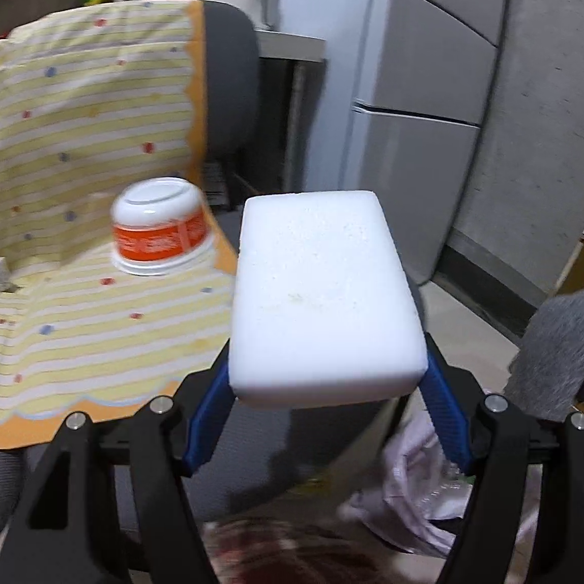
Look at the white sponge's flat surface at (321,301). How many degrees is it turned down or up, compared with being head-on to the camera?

35° up.

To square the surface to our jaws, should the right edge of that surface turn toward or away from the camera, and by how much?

Turn it 1° toward the camera.

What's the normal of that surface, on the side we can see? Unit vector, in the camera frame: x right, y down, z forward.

x=-0.05, y=-0.59, z=-0.80

